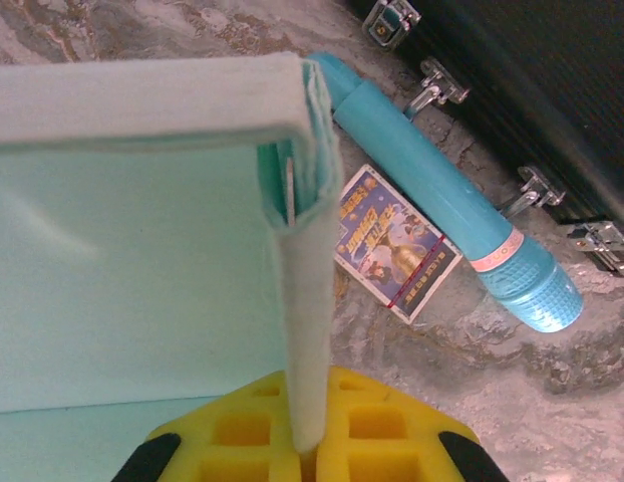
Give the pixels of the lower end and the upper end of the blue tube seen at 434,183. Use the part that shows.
568,324 and 311,55
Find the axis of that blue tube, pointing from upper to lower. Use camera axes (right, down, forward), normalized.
[0.70, 0.71, 0.04]
